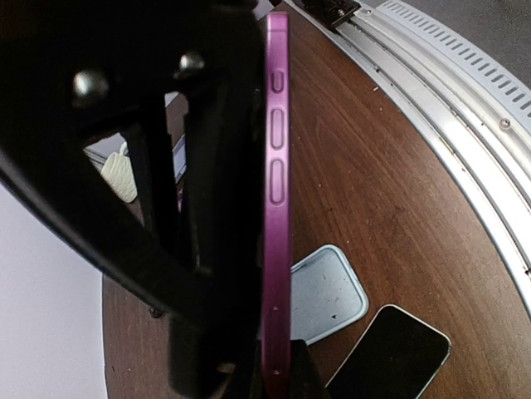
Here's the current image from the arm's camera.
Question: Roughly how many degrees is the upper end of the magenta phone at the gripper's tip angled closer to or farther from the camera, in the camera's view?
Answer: farther by 2 degrees

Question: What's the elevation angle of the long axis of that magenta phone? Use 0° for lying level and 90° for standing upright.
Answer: 18 degrees

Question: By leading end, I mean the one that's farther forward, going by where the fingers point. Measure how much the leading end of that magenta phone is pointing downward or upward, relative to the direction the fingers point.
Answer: up by 65 degrees

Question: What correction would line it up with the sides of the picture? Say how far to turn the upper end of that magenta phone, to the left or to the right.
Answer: 0 degrees

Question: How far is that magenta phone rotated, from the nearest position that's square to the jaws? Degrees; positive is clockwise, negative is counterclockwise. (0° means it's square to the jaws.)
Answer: 0

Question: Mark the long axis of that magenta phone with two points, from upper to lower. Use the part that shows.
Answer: (277,12) and (274,398)

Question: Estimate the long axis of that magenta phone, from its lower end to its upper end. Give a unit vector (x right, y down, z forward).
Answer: [0.01, -1.00, 0.04]

